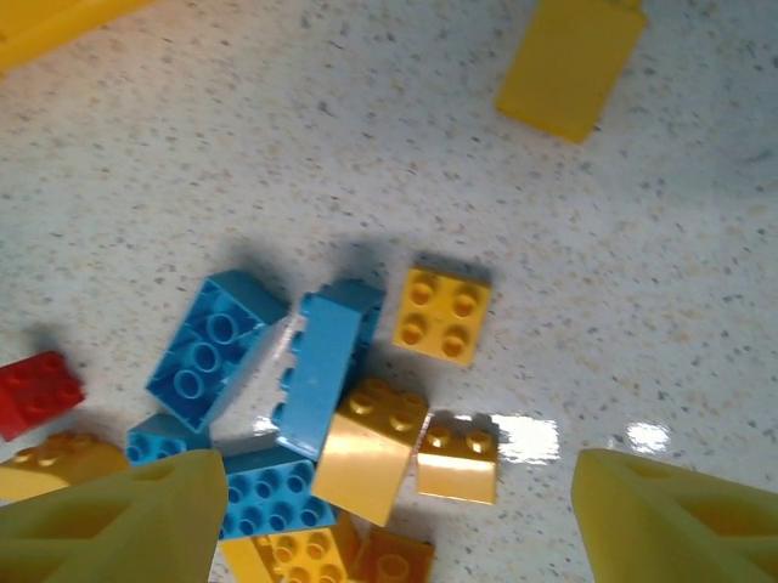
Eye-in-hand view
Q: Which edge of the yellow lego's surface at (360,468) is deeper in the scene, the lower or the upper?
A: Lower.
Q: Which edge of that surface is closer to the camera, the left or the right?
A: Right.
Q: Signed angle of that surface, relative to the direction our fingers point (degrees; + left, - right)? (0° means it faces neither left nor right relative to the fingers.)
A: 15
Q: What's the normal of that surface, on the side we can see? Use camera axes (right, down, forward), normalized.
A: [-0.26, 0.22, -0.94]
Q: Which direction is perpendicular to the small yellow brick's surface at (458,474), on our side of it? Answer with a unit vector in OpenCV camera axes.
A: [-0.26, 0.20, -0.94]
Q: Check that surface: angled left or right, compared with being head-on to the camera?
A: Left.
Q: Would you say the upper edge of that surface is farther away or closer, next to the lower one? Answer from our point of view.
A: Closer.
